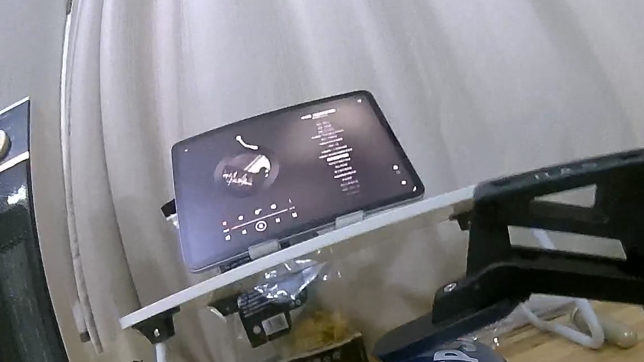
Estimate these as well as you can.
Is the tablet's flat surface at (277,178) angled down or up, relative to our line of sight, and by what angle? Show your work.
Normal (right, down, forward): [-0.04, -0.63, -0.77]
Result: Up by 40 deg

